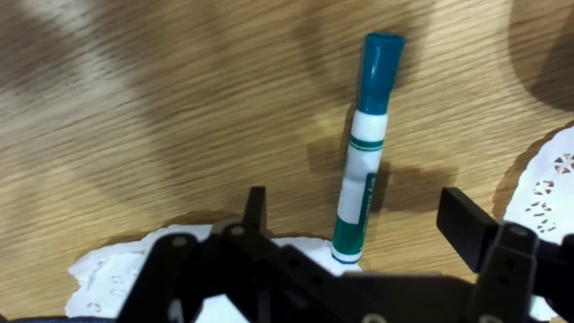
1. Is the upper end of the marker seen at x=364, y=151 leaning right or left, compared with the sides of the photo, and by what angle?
right by 11 degrees
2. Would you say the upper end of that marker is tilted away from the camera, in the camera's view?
nope
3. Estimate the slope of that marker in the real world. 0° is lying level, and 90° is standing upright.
3 degrees
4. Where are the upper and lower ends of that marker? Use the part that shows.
x=386, y=33 and x=342, y=263
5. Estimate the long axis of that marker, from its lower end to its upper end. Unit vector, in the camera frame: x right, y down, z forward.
x=0.06, y=-0.89, z=-0.46
